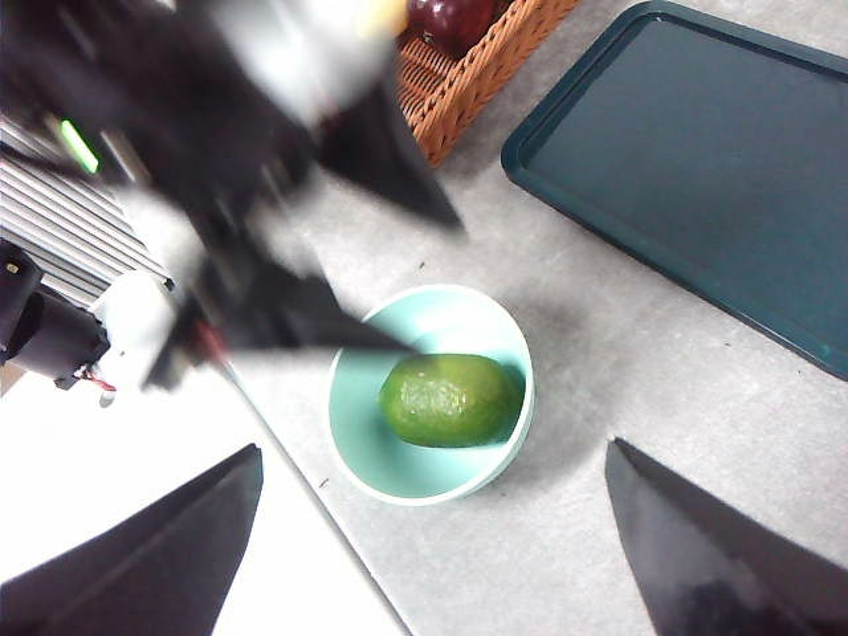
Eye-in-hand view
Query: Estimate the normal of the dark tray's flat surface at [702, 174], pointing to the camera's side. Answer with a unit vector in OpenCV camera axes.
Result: [-0.41, -0.40, -0.82]
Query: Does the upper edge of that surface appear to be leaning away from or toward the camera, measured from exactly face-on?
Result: Away from the camera
